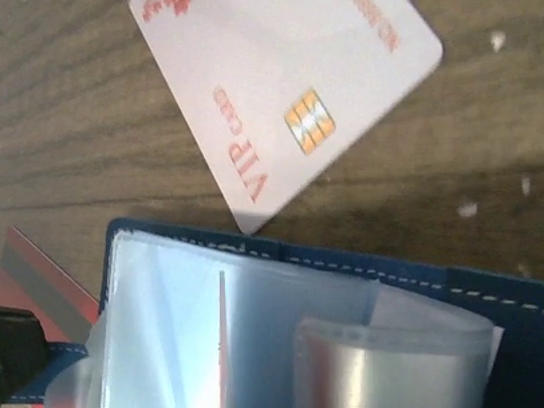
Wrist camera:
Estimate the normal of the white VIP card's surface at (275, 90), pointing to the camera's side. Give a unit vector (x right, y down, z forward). (-0.60, -0.15, -0.79)
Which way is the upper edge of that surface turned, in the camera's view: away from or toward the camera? away from the camera
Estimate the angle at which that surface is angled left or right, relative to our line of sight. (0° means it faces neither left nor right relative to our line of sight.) left by 39 degrees
